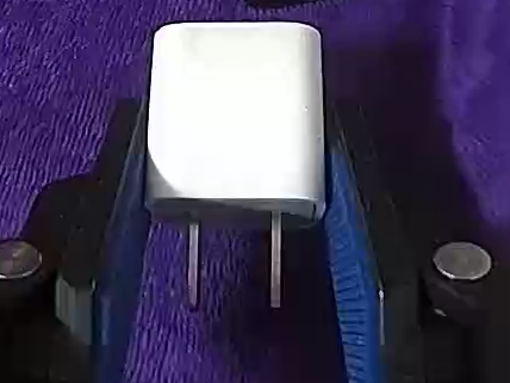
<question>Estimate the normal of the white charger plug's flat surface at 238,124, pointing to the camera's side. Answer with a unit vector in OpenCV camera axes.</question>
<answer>x=-0.04, y=-0.18, z=-0.98</answer>
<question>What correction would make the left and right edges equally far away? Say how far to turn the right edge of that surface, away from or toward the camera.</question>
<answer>Turn it 3 degrees away from the camera.</answer>
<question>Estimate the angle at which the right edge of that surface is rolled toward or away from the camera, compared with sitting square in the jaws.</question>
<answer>3 degrees toward the camera.</answer>
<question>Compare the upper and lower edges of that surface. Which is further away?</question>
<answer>The upper edge.</answer>
